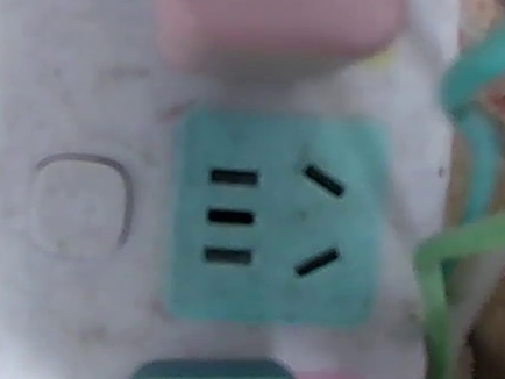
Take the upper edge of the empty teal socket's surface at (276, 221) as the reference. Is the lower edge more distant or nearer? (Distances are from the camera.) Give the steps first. Normal (right, down, forward): [0.11, 0.12, -0.99]
Result: more distant
